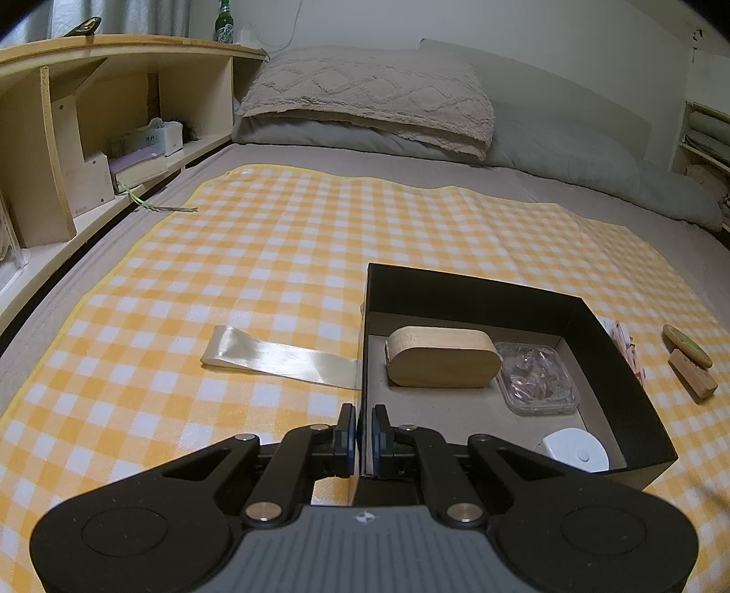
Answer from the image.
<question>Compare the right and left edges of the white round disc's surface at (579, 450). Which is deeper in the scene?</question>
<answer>The right edge</answer>
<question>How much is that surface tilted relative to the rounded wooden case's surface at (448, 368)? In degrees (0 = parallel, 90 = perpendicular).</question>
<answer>87 deg</answer>
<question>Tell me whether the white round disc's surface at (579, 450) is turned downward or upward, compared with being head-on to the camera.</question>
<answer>Upward</answer>
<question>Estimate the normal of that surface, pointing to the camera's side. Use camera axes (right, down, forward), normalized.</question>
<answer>[0.10, -0.84, -0.53]</answer>
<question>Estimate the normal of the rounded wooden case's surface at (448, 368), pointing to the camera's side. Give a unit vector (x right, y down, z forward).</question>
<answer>[0.06, 0.49, -0.87]</answer>
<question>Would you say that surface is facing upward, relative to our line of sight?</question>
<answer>No</answer>
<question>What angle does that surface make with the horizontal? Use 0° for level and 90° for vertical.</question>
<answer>84 deg</answer>
